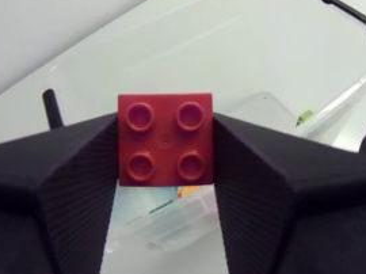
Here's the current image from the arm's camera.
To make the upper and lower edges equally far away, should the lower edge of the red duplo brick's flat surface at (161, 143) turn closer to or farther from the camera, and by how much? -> turn it 6° closer to the camera
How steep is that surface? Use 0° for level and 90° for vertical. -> 39°
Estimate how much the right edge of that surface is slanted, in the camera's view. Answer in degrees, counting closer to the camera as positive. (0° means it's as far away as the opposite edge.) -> 0
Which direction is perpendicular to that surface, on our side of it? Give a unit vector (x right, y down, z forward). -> (0.08, 0.08, -0.99)
